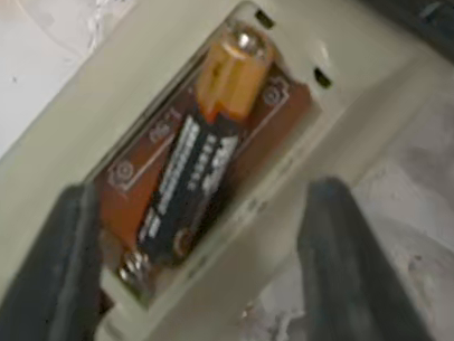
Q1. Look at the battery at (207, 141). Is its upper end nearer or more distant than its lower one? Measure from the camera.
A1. Nearer.

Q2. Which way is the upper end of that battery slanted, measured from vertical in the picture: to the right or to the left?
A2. Right.

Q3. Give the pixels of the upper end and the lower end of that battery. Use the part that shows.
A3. (255, 29) and (154, 265)

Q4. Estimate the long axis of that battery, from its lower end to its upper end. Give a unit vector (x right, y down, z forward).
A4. (0.42, -0.82, -0.38)

